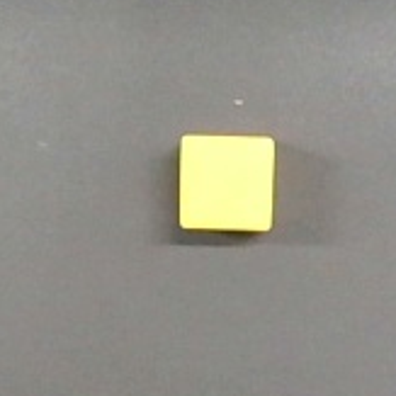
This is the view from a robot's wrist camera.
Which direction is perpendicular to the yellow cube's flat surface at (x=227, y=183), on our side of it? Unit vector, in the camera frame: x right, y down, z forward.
x=-0.04, y=-0.03, z=-1.00
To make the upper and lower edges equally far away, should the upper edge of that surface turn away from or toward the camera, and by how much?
Turn it toward the camera by 2 degrees.
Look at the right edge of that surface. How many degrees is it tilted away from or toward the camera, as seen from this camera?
0 degrees.
